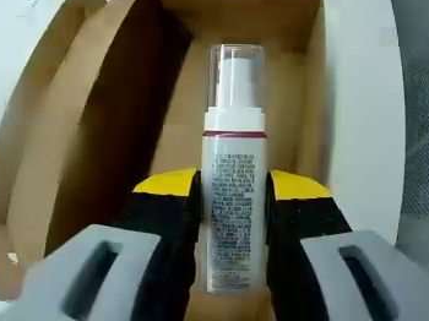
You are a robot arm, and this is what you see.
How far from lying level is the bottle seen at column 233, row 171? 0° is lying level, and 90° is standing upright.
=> 9°
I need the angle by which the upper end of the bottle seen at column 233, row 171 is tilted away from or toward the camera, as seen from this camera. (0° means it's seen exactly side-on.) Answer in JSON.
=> {"direction": "toward", "degrees": 5}
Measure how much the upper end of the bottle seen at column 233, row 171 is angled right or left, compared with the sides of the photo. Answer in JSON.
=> {"direction": "none", "degrees": 0}
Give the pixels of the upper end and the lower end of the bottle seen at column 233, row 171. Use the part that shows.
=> column 232, row 44 and column 234, row 294
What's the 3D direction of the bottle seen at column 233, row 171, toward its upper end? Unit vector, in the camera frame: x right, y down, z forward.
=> (0.01, -1.00, -0.03)
